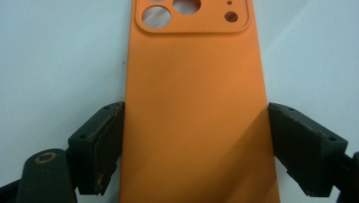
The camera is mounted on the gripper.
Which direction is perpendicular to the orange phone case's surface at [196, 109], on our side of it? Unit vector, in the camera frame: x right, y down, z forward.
[0.02, -0.24, -0.97]

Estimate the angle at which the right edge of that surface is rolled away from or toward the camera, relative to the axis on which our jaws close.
1 degree away

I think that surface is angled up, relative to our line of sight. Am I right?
yes

